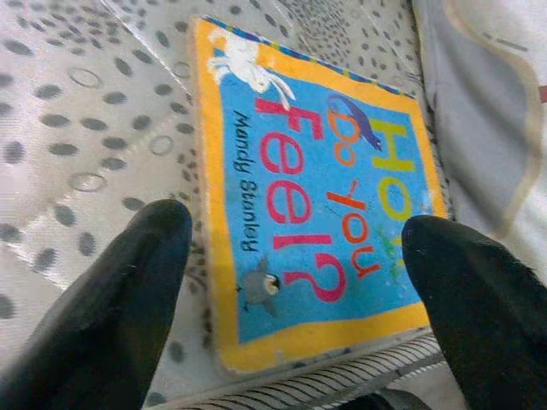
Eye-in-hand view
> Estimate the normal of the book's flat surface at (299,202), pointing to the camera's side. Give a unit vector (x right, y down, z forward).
[0.55, -0.26, -0.80]
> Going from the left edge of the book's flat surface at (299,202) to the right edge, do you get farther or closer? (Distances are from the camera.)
Farther.
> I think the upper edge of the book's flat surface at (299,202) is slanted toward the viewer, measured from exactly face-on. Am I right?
No.
